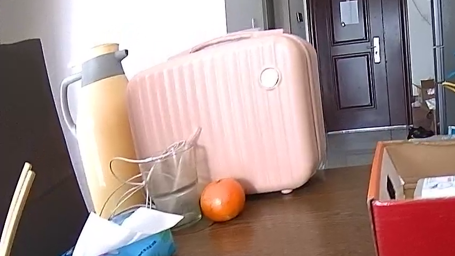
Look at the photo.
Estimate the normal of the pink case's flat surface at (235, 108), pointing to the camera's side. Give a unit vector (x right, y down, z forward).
(-0.35, 0.20, -0.91)
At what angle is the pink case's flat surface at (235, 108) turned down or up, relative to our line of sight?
Down by 9 deg
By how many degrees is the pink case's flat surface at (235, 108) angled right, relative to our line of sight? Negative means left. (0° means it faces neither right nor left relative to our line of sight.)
-20
